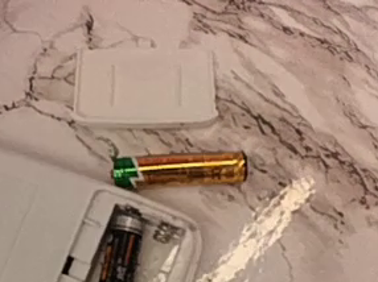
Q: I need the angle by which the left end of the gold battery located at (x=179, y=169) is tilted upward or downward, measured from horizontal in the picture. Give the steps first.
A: Ends: left (x=111, y=174); right (x=248, y=167)
Result: 3° down
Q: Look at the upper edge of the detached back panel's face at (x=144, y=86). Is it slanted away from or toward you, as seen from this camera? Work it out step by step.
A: Normal (right, down, forward): [0.05, -0.44, -0.90]
Result: Away
